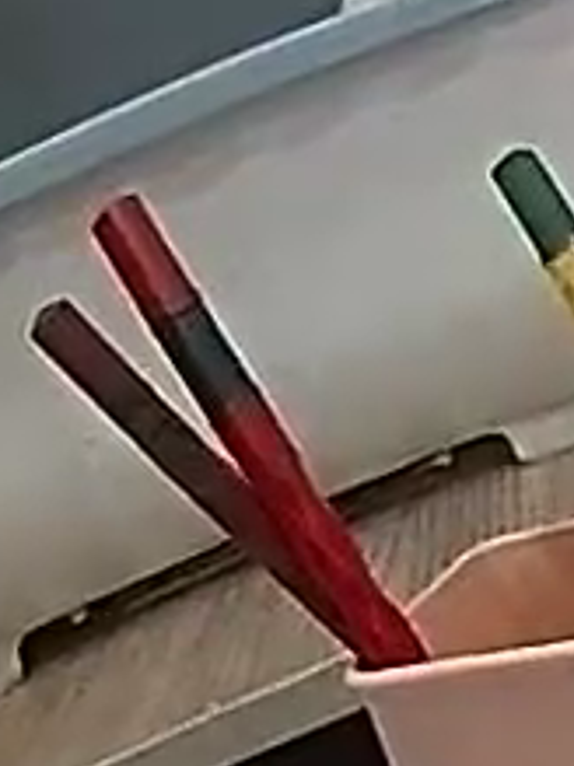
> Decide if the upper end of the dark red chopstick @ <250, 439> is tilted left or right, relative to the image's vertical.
Left
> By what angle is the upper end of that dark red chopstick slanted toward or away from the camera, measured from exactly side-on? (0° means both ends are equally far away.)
Away by 1°
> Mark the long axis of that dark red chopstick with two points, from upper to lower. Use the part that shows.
<112, 199> and <399, 676>
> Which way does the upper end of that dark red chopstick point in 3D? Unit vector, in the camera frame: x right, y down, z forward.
x=-0.55, y=-0.83, z=0.03
